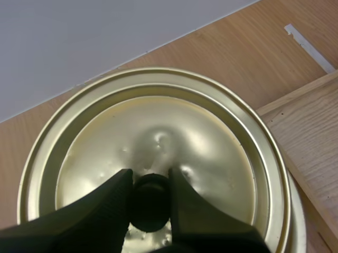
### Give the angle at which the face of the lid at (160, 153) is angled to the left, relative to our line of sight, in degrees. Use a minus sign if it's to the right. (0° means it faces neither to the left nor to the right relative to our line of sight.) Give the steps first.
Normal (right, down, forward): [-0.04, -0.15, -0.99]
Result: 5

